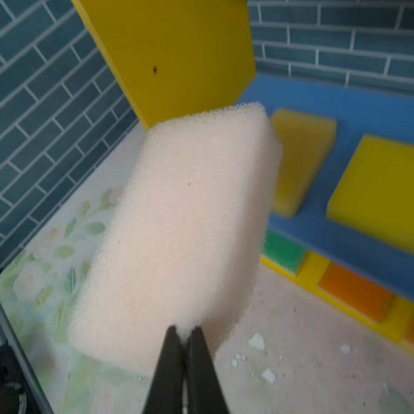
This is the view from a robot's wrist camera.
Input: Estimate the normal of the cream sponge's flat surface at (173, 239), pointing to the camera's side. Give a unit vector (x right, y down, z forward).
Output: x=-0.45, y=-0.46, z=-0.77
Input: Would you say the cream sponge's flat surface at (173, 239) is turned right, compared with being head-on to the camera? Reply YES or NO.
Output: NO
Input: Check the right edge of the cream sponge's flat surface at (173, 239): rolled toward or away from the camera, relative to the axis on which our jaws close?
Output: Toward the camera.
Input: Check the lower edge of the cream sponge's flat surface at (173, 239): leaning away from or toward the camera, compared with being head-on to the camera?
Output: Toward the camera.
